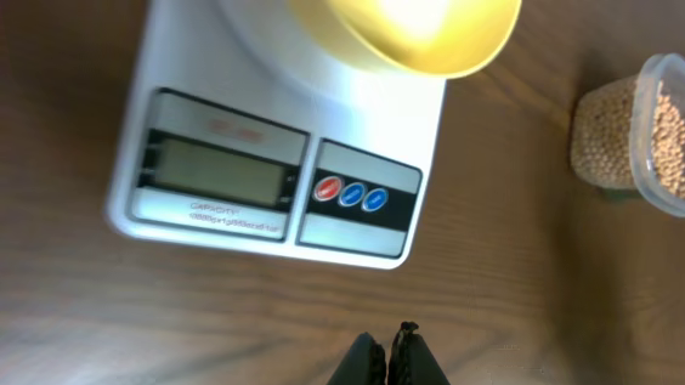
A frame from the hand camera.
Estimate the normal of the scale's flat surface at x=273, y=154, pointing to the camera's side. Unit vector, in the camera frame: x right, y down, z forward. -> [0.44, 0.12, -0.89]
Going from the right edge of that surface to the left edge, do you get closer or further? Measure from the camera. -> closer
